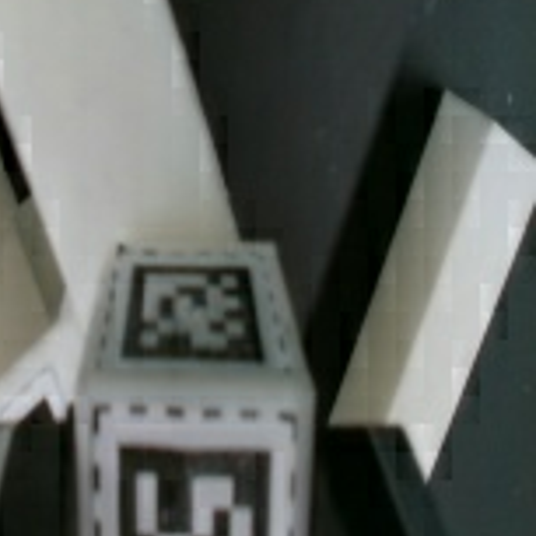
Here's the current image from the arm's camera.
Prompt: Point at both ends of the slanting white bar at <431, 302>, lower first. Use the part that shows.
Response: <366, 465> and <500, 128>

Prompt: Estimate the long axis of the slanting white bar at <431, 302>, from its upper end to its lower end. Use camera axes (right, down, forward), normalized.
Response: x=-0.51, y=0.83, z=0.22

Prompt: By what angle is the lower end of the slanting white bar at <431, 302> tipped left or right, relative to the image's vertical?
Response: left by 22°

